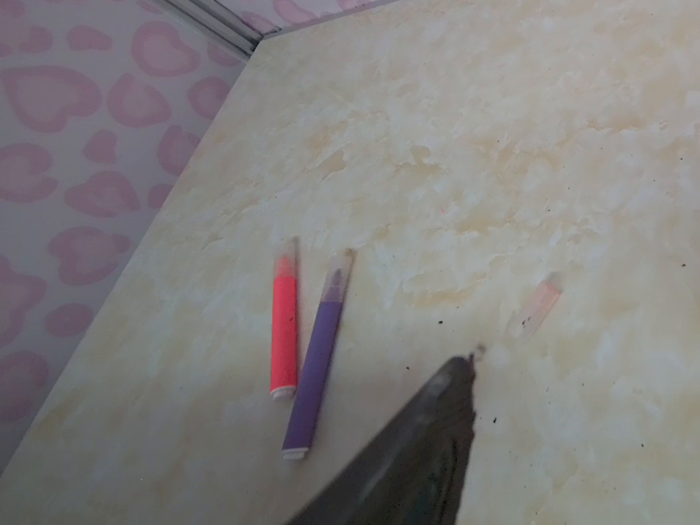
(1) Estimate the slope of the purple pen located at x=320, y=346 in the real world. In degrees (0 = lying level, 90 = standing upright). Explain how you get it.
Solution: Ends: lower x=293, y=460; upper x=344, y=249
Axis, upper to lower (right, down, forward): (-0.14, 0.92, -0.38)
Up: (-0.73, -0.33, -0.60)
Result: 1°
